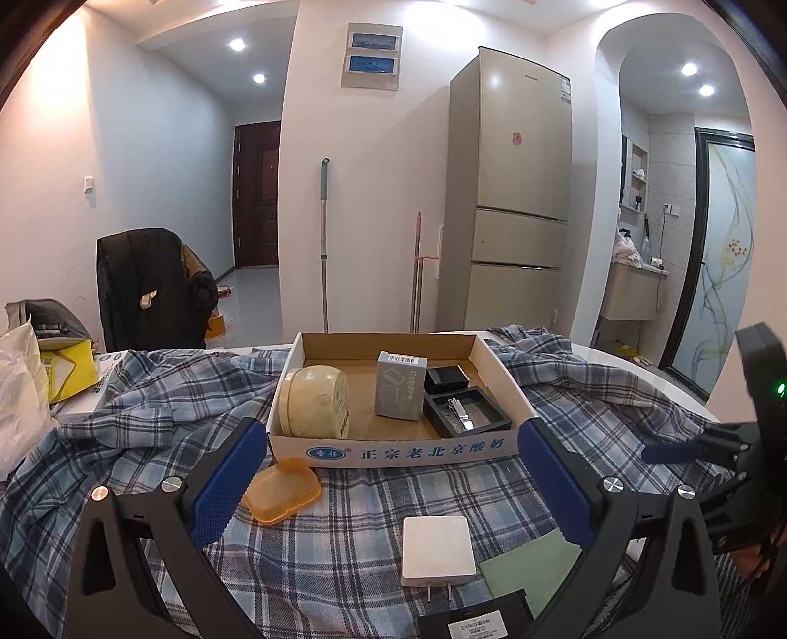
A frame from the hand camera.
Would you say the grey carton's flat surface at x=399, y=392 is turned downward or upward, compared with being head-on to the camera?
Downward
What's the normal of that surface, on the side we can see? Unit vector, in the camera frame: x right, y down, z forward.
x=-0.14, y=0.29, z=-0.95
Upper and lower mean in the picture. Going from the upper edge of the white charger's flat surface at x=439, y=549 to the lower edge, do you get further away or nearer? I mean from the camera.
Nearer
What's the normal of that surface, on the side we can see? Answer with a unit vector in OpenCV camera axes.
x=0.06, y=-0.93, z=-0.36
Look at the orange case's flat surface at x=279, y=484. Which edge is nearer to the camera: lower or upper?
The lower edge
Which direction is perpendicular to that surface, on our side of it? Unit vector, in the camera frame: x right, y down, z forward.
x=0.12, y=-0.91, z=-0.40
